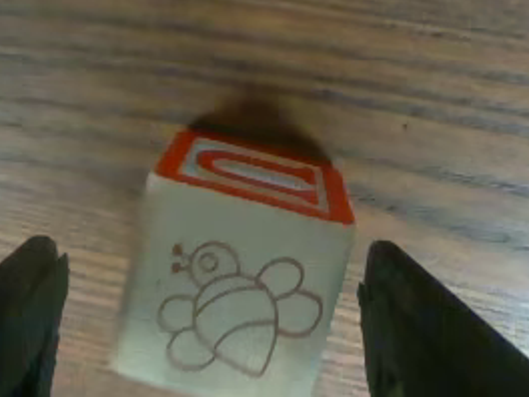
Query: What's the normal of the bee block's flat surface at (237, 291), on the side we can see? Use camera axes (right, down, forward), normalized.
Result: x=0.00, y=0.25, z=-0.97
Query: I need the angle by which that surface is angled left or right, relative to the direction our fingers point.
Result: left by 5°
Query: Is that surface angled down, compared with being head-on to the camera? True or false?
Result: true
